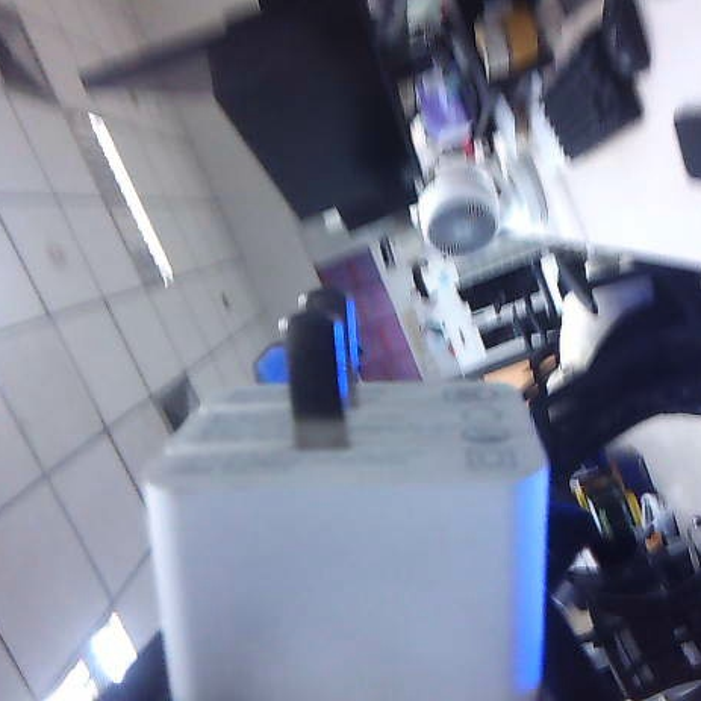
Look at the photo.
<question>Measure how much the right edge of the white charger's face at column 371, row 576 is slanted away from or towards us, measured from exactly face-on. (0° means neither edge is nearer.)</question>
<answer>8 deg towards</answer>
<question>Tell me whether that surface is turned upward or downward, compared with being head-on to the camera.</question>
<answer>down</answer>
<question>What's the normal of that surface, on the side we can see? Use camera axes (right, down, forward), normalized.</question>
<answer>[-0.16, 0.10, -0.98]</answer>
